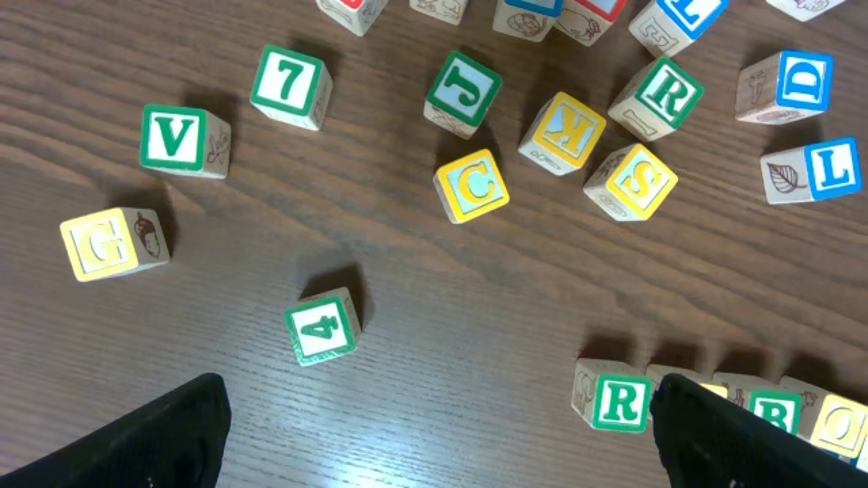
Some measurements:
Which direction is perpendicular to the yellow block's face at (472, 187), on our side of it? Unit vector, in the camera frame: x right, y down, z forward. (0.06, 0.04, -1.00)
